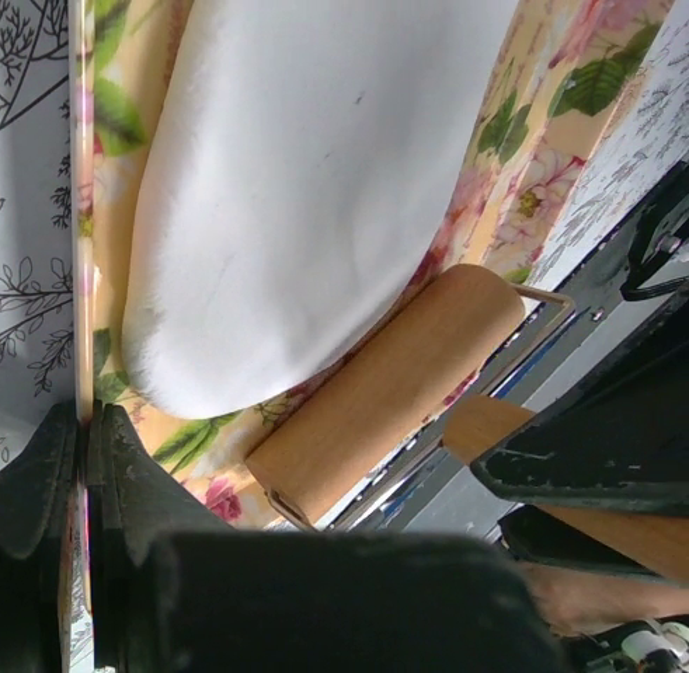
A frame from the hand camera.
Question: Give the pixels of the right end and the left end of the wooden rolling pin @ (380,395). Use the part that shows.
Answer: (499,277) and (273,500)

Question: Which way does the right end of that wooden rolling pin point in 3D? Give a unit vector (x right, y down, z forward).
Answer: x=0.65, y=-0.67, z=0.37

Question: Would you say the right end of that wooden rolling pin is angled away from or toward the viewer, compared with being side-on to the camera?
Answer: Away

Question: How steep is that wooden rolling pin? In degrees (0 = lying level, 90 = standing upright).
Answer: 0 degrees

